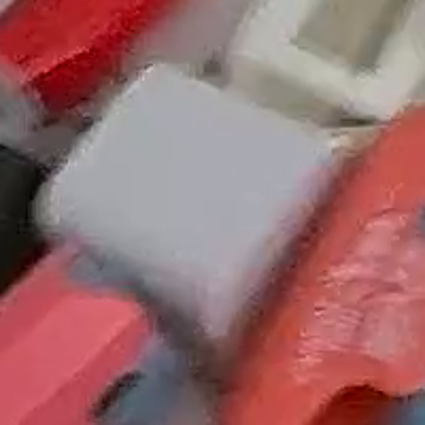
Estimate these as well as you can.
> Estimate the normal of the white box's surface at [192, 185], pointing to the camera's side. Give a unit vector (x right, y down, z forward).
x=-0.24, y=-0.52, z=-0.82
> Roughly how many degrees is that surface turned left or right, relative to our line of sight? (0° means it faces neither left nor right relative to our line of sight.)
17 deg left
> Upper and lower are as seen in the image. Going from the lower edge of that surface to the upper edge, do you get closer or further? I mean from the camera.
further
